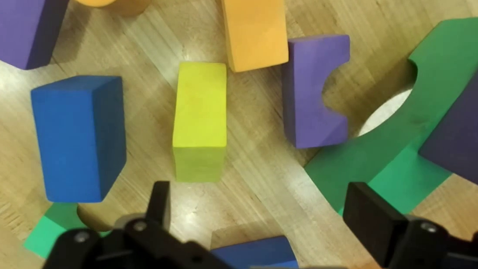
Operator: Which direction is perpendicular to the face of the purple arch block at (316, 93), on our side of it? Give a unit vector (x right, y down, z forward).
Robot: x=0.10, y=0.27, z=-0.96
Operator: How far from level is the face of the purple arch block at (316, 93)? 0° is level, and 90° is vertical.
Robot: 1°.
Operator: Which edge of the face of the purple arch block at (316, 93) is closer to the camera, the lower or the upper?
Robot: Upper.
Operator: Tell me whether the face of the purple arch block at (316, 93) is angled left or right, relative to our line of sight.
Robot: Right.
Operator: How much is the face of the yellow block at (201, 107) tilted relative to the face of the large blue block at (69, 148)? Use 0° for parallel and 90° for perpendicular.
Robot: 43°.
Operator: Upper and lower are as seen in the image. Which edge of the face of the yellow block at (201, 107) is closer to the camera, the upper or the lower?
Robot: Lower.
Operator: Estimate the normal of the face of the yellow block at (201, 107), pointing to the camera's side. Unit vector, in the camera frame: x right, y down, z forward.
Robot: x=0.11, y=-0.46, z=-0.88
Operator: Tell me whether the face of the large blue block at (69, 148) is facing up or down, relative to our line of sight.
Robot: Down.
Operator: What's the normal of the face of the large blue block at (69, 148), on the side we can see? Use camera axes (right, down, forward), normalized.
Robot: x=0.10, y=0.27, z=-0.96
